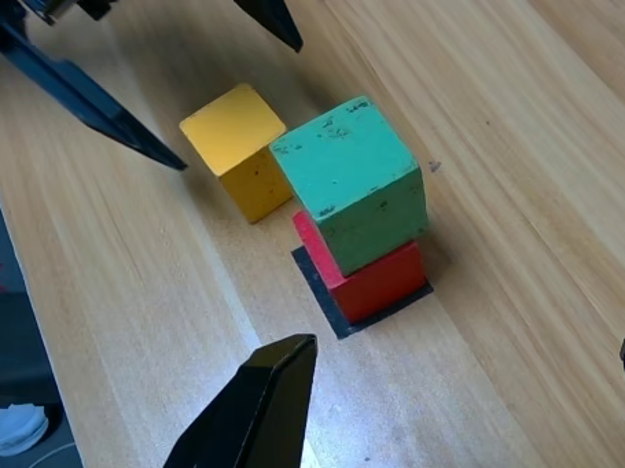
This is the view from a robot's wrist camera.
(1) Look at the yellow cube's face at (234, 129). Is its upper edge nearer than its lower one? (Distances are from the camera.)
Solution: No
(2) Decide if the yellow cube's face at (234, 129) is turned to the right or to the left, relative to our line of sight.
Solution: To the left
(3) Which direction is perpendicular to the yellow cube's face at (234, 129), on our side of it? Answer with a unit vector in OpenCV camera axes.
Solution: (-0.25, -0.52, -0.82)
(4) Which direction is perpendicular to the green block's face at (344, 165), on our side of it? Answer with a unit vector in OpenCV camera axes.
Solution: (-0.26, -0.53, -0.81)
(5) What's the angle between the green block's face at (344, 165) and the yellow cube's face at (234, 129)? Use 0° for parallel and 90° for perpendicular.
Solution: 1 deg
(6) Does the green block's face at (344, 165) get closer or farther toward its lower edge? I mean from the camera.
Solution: Closer
